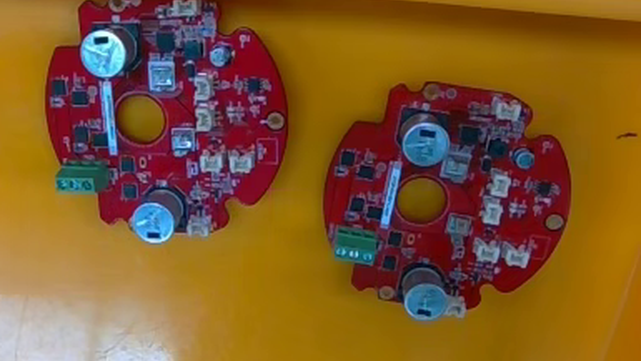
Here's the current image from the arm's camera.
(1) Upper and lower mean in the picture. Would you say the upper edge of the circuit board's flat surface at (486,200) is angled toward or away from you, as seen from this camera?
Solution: toward
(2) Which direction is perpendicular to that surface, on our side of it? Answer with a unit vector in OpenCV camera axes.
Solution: (-0.05, 0.33, -0.94)
